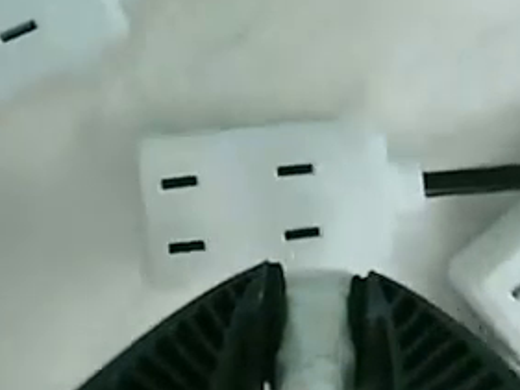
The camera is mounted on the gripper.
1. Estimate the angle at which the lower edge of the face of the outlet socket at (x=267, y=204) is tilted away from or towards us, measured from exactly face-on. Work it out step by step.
Normal (right, down, forward): x=-0.03, y=0.05, z=-1.00
Result: Away by 3°.
